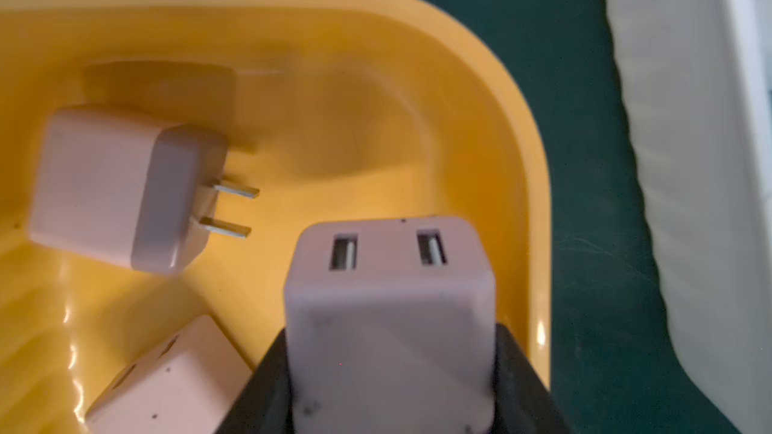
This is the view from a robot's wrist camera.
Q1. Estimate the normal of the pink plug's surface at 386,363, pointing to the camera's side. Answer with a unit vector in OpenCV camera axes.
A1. x=0.02, y=0.40, z=-0.91

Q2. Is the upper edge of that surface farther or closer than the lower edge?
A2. Closer

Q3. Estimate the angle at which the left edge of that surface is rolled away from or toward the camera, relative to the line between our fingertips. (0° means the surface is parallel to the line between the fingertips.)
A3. 2° toward the camera

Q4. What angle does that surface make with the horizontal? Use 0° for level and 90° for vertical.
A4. 5°

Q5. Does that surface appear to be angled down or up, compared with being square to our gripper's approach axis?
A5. Up

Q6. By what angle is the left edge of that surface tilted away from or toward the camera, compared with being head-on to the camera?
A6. 2° toward the camera

